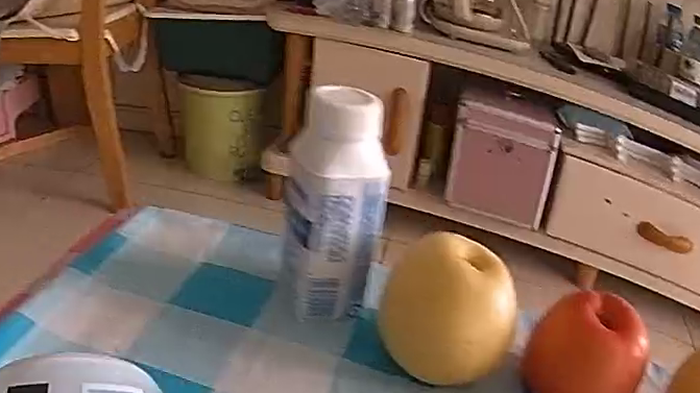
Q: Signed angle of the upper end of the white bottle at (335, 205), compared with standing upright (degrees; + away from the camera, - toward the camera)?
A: 4
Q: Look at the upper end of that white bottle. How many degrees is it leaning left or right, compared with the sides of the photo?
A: right by 7°
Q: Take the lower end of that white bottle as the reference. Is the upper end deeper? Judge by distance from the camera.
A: no
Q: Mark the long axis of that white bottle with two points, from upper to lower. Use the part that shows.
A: (347, 86) and (317, 323)
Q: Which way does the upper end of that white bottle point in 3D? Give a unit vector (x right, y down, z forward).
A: [0.15, -0.92, -0.35]
